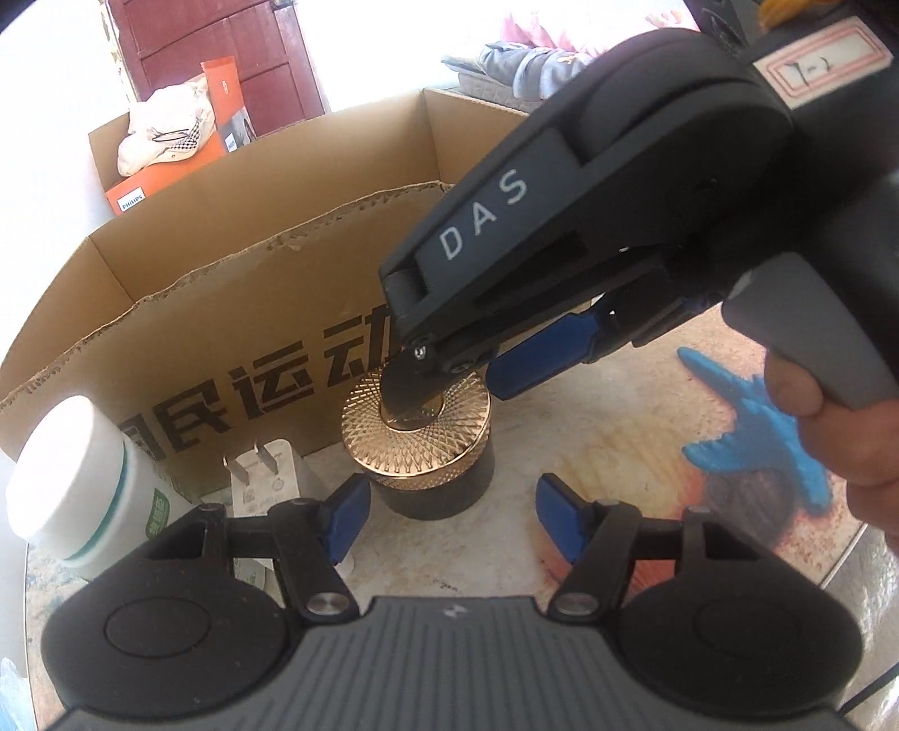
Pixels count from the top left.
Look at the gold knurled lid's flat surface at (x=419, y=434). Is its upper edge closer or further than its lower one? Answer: Further
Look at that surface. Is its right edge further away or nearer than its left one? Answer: Nearer
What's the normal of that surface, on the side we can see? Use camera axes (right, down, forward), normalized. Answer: (-0.13, -0.63, -0.77)
